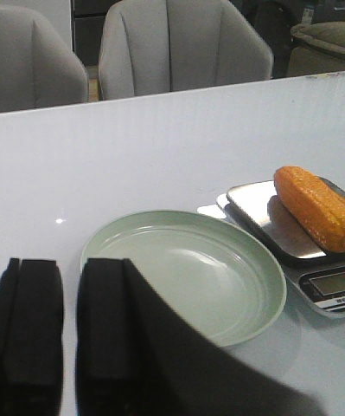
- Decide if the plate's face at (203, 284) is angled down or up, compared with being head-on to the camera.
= up
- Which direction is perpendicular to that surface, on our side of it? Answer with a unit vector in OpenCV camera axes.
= [0.07, -0.82, -0.57]
